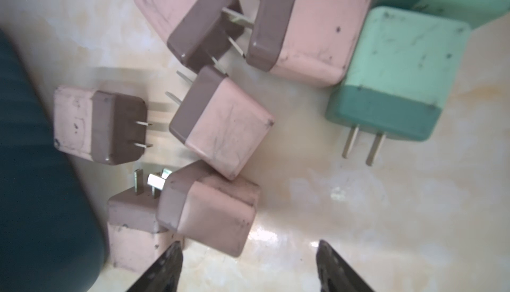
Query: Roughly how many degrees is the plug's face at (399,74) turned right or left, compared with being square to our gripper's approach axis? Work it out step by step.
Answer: Normal (right, down, forward): (-0.14, 0.06, -0.99)
Fingers: (-0.01, -0.40, 0.92)
Result: left by 10 degrees
